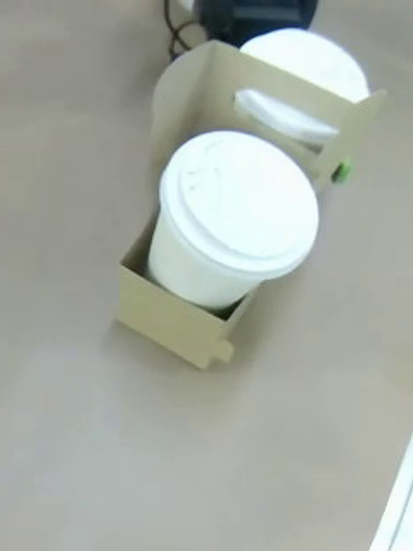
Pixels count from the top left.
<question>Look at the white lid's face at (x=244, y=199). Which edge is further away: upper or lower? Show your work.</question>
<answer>Normal (right, down, forward): (0.25, -0.36, -0.90)
Result: upper</answer>
